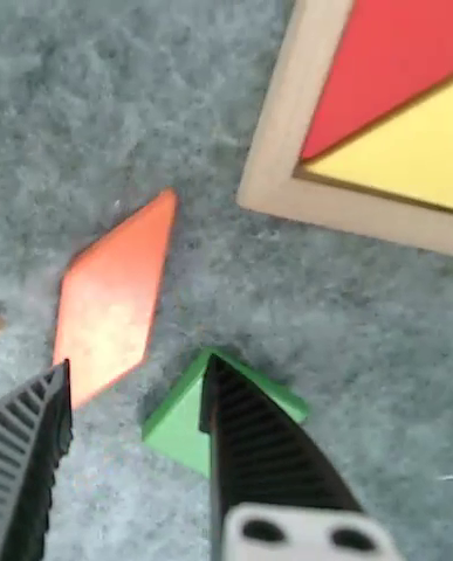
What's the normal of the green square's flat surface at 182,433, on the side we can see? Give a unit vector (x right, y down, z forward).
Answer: (0.07, 0.39, -0.92)
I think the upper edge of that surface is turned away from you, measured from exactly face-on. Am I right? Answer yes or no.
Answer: no
